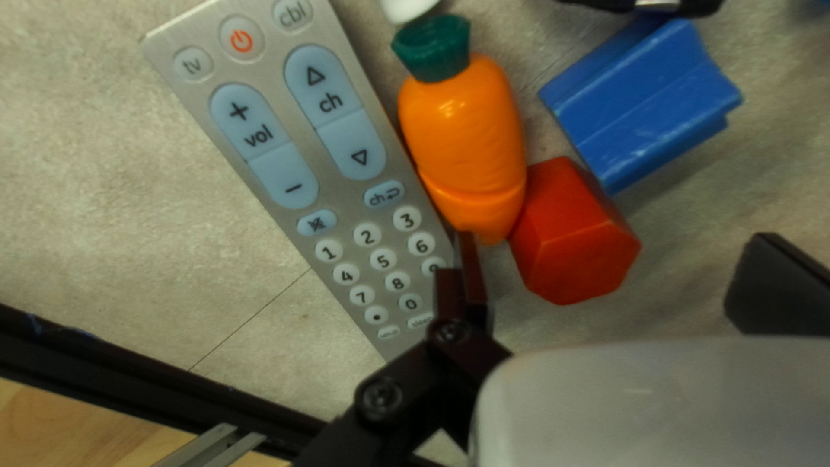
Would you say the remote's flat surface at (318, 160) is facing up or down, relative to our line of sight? down
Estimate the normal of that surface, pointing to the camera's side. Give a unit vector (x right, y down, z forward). [0.11, 0.59, -0.80]
